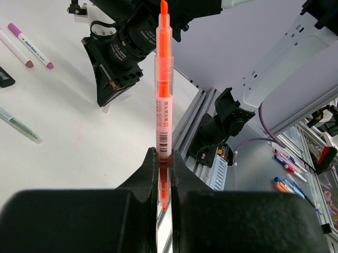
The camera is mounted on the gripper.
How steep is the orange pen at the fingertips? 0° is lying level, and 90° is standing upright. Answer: 51°
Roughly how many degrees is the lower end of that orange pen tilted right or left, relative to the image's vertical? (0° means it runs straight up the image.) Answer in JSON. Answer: {"direction": "none", "degrees": 0}
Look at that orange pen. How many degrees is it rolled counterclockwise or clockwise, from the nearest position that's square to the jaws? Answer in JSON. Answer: {"direction": "none", "degrees": 0}
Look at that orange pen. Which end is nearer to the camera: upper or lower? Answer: the upper end
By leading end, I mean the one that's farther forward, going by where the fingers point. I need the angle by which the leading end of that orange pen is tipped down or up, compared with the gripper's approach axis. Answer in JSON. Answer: {"direction": "up", "degrees": 64}
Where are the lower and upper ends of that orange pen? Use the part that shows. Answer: (164, 210) and (165, 0)
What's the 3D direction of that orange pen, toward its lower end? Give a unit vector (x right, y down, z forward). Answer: (-0.01, 0.92, 0.39)
